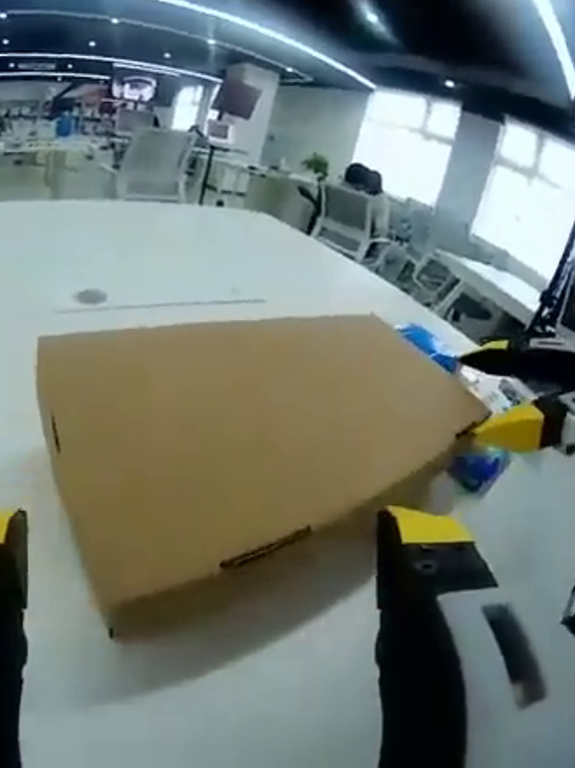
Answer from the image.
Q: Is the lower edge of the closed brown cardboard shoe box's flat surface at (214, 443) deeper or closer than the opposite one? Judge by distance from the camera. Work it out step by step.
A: Normal (right, down, forward): x=0.31, y=-0.76, z=-0.57
Result: Closer.
